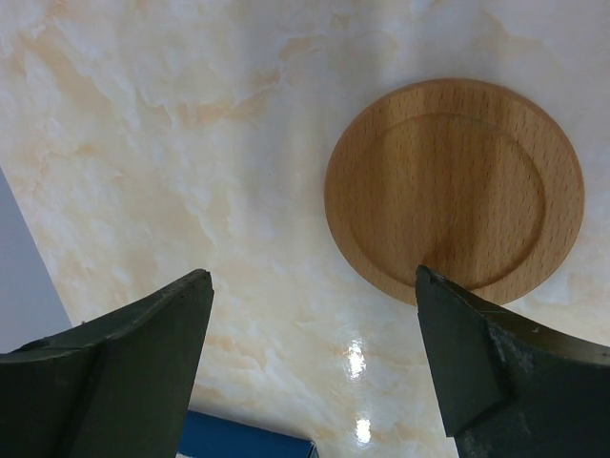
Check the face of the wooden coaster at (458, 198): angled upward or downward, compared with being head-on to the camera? Downward.
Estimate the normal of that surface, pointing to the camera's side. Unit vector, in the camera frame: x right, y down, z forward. [-0.41, 0.39, -0.82]
